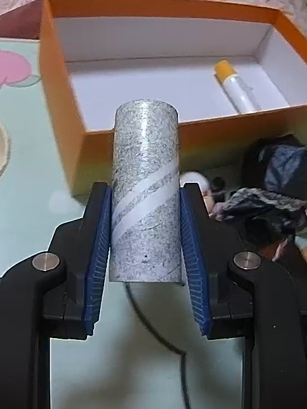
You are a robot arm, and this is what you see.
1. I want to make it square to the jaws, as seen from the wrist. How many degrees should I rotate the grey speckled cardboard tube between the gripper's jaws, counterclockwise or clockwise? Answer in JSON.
{"turn": "none", "degrees": 0}
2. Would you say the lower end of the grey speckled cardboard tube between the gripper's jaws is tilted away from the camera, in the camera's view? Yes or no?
No.
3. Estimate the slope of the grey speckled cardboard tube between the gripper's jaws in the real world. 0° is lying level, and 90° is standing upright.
15°.
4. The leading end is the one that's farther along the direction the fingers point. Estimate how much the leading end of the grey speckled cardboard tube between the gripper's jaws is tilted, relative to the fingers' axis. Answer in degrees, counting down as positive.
-46
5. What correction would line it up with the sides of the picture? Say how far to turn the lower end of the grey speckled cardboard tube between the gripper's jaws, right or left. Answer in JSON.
{"turn": "none", "degrees": 0}
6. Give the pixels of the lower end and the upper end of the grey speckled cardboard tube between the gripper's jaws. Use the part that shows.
[146, 283] and [146, 99]
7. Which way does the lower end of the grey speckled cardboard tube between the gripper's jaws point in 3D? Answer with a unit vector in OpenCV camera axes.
[0.01, 0.98, -0.21]
